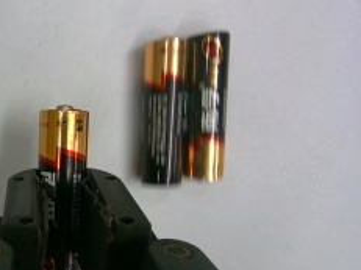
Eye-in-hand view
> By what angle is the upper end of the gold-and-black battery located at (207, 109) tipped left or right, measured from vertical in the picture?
2 deg right
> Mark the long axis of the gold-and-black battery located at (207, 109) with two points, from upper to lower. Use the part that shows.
(209, 32) and (204, 181)
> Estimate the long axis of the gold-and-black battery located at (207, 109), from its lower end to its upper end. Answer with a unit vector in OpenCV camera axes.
x=-0.01, y=-1.00, z=-0.03
